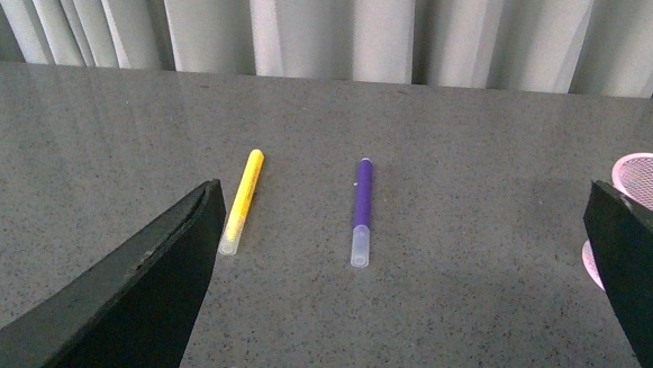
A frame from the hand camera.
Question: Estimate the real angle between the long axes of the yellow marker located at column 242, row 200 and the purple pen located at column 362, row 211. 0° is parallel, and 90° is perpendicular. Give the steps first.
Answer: Ends: upper column 259, row 150; lower column 225, row 254
Axis, lower to upper (right, down, forward): (0.08, -0.70, 0.71)
Other ends: upper column 365, row 158; lower column 359, row 267
Other axis, lower to upper: (0.11, -0.71, 0.70)
Result: 2 degrees

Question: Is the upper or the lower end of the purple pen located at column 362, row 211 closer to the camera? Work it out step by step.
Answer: Ends: upper column 365, row 158; lower column 359, row 267
Axis, lower to upper (right, down, forward): (0.11, -0.71, 0.70)
Result: lower

